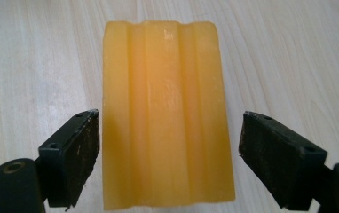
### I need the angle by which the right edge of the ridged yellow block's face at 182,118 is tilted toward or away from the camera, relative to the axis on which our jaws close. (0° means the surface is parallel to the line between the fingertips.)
0°.

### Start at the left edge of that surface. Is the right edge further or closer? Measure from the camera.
Further.

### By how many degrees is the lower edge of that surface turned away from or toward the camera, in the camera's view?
6° toward.

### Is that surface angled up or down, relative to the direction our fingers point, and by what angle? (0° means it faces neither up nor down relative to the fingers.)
27° up.

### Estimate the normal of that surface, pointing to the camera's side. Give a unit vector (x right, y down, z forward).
x=0.10, y=-0.16, z=-0.98

